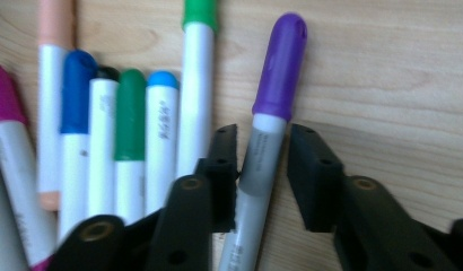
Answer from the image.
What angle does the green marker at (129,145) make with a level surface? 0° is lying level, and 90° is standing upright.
1 degree.
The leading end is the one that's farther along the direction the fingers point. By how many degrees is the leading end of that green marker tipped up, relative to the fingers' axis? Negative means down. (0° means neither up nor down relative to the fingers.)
66
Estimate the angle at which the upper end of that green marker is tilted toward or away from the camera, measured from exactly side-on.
Away by 5 degrees.
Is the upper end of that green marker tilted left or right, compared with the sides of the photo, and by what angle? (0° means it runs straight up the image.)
Right by 1 degree.
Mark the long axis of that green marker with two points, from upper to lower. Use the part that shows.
(130,68) and (128,223)
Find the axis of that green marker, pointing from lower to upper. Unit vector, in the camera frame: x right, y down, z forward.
x=-0.03, y=-0.99, z=0.11
